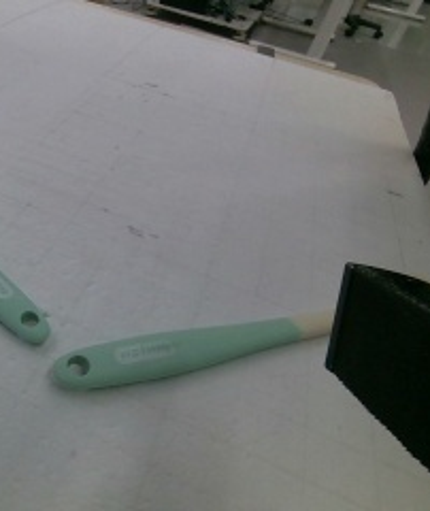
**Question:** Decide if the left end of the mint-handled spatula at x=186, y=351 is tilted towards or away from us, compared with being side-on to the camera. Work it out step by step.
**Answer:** Ends: left x=53, y=377; right x=336, y=320
Axis, right to left (right, down, forward): (-0.77, 0.09, -0.63)
Result: Towards.

